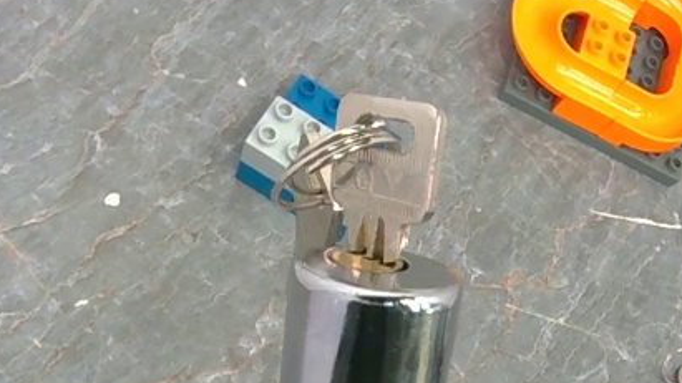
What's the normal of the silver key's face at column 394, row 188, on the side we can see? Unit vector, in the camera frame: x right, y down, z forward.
[-0.23, -0.10, -0.97]
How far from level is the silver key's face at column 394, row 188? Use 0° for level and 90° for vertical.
35 degrees
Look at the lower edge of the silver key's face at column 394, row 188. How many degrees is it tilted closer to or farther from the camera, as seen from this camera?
Closer by 6 degrees
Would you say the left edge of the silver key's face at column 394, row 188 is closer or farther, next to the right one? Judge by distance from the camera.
Farther
